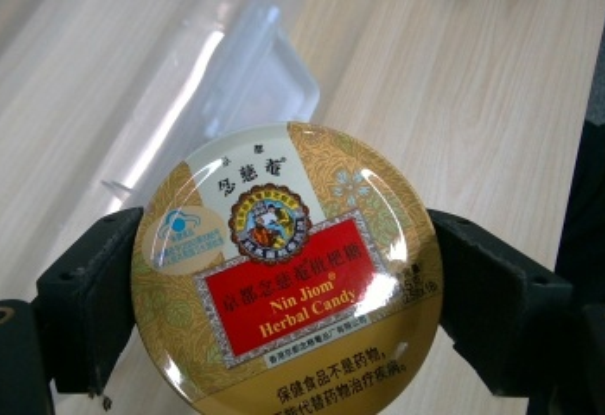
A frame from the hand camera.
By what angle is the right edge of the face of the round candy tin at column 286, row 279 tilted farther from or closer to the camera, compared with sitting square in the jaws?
farther from the camera by 3°
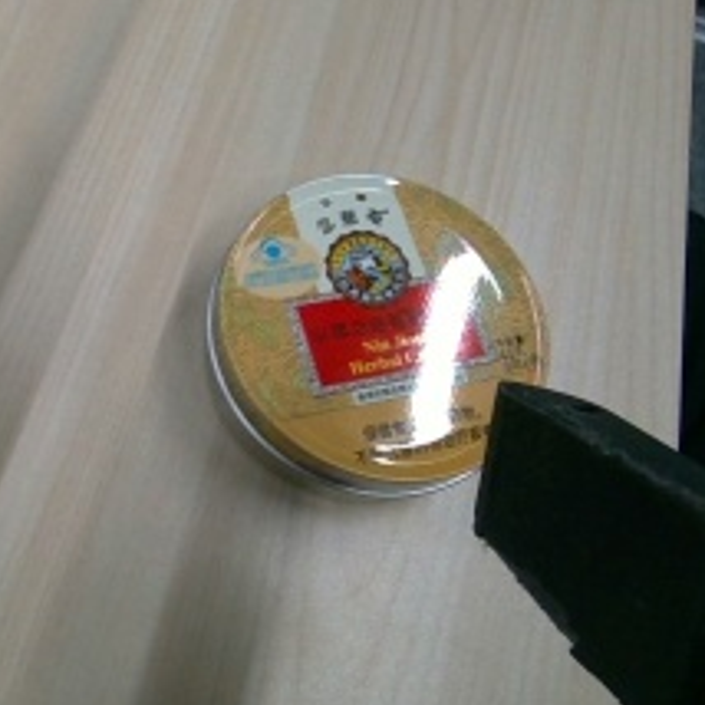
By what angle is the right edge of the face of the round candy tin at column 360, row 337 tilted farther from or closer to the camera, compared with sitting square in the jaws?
farther from the camera by 3°
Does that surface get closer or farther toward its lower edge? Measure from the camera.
closer
